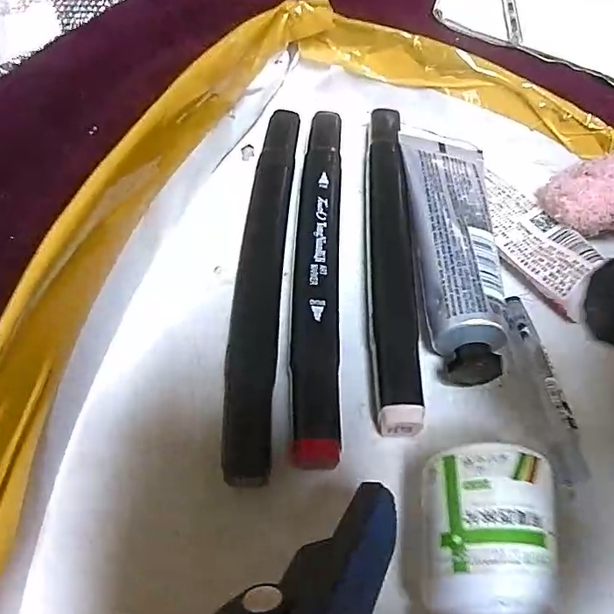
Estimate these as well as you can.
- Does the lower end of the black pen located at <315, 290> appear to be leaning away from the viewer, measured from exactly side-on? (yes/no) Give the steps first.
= Ends: lower <318, 469>; upper <327, 111>
Axis, upper to lower (right, down, forward): [-0.02, 0.83, -0.55]
Result: No
